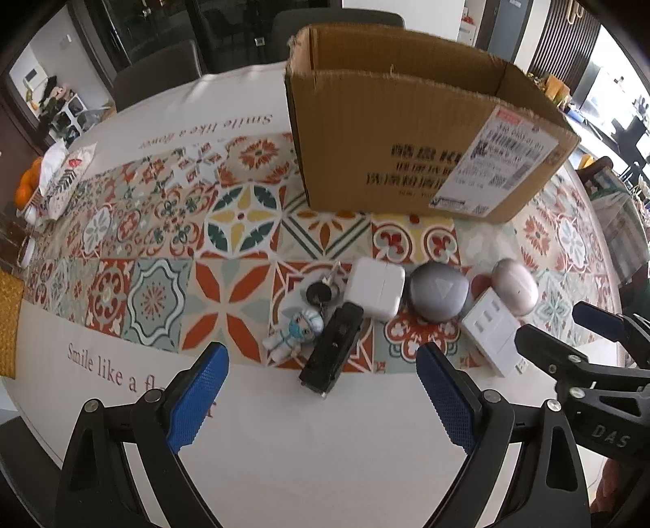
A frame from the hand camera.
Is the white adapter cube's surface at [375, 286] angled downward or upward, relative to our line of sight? Upward.
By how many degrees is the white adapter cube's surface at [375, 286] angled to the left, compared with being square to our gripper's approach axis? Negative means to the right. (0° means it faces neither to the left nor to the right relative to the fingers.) 5
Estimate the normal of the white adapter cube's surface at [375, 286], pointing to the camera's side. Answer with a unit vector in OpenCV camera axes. (-0.05, -0.37, -0.93)
